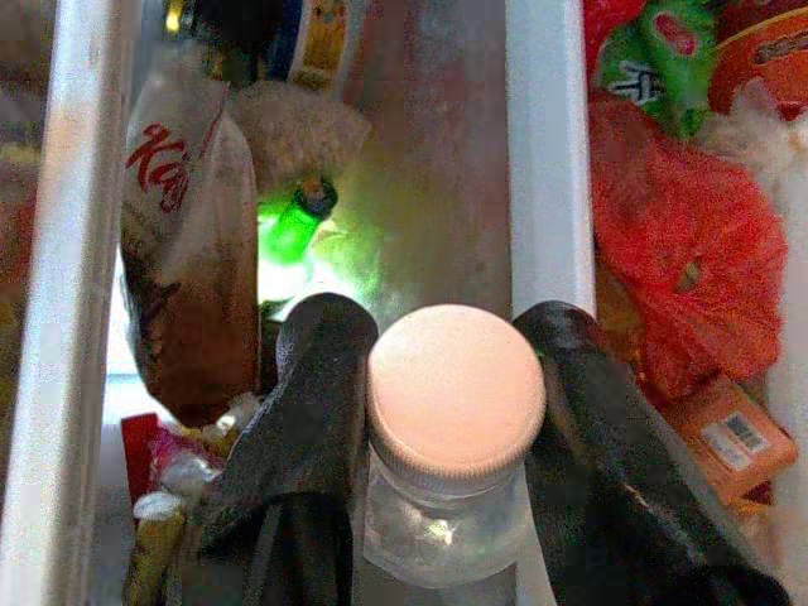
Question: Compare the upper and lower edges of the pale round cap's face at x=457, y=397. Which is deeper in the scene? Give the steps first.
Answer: Normal (right, down, forward): x=-0.01, y=-0.55, z=-0.84
Result: The upper edge

